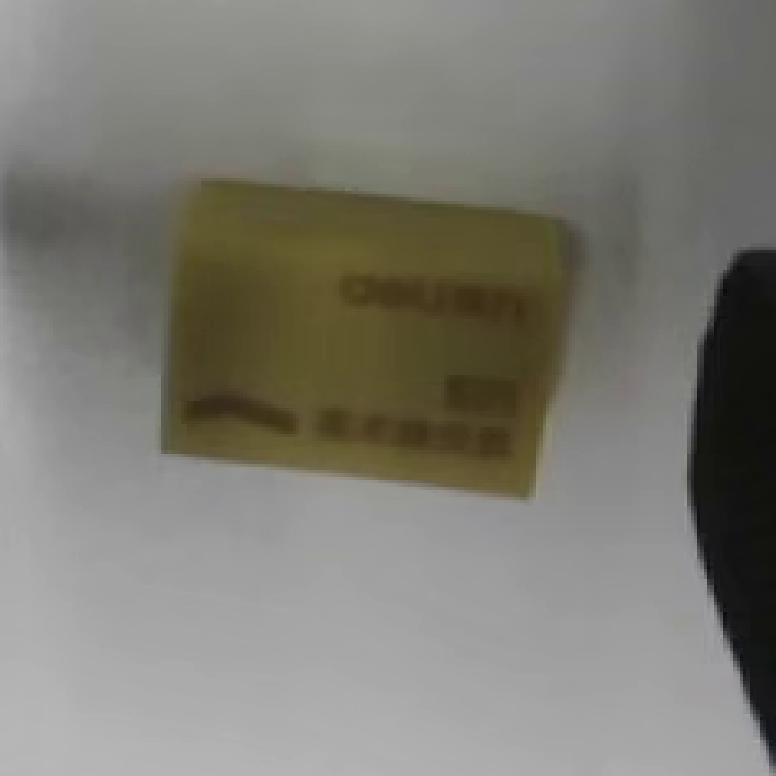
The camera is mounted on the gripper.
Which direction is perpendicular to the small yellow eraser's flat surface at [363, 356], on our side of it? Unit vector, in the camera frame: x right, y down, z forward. (-0.05, 0.49, -0.87)
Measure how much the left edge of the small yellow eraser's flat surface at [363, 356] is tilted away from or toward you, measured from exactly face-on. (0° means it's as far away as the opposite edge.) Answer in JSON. {"direction": "away", "degrees": 4}
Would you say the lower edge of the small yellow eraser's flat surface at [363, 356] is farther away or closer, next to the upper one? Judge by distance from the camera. farther away
